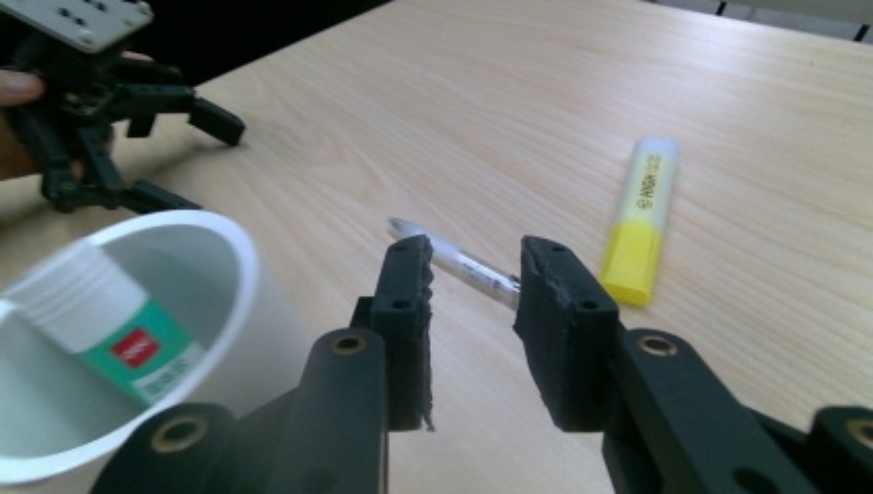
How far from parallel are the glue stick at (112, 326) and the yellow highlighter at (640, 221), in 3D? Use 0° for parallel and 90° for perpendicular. 85°.
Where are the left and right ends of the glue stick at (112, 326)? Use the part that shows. (39, 263) and (178, 382)
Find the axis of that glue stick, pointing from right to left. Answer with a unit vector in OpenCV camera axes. x=-0.54, y=-0.76, z=-0.37
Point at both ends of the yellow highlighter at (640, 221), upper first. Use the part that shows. (659, 138) and (621, 301)
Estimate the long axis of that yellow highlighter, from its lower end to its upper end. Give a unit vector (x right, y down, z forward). x=0.42, y=-0.71, z=0.57
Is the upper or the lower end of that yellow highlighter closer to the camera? Lower.
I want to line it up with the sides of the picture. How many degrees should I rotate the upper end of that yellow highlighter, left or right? Turn it 13° left.
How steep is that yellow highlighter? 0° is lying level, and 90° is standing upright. 0°.
